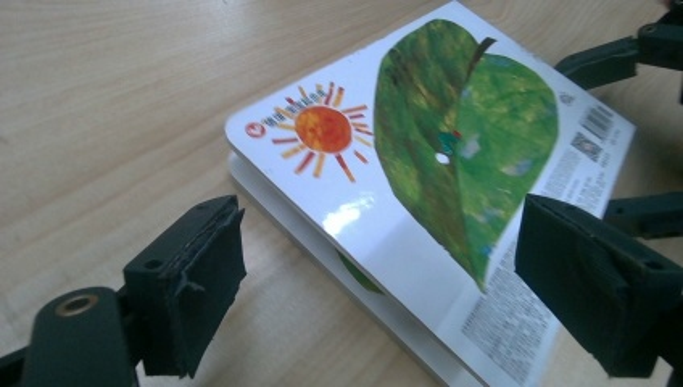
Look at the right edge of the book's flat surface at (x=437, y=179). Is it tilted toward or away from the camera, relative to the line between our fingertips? Away
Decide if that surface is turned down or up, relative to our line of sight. Up
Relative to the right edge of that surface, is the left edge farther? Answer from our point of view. No
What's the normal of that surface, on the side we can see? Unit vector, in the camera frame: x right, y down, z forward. [0.23, -0.47, -0.85]
